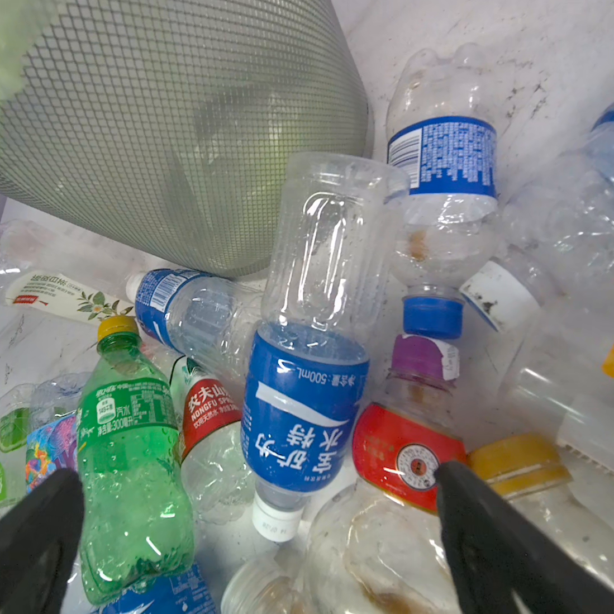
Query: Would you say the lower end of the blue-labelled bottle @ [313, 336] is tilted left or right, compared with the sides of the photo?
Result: left
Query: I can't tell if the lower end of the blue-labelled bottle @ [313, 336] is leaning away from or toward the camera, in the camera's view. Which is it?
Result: away
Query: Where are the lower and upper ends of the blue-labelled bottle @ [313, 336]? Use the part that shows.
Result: [272, 539] and [350, 156]
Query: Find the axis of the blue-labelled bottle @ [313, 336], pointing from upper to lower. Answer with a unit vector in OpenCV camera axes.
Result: x=-0.21, y=0.97, z=0.13
